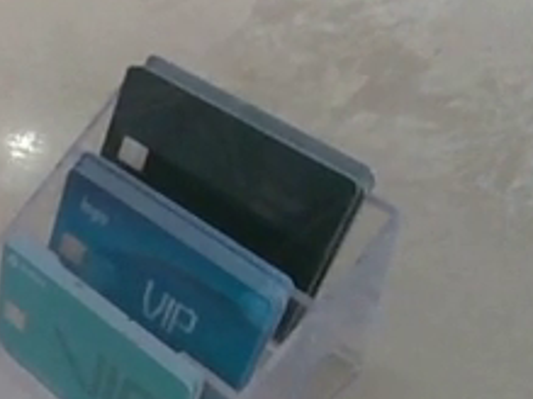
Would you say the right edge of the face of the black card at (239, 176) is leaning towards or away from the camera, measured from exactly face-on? Towards
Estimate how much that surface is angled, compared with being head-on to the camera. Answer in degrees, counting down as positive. 5
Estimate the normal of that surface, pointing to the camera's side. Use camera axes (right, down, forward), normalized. [-0.54, 0.08, -0.84]
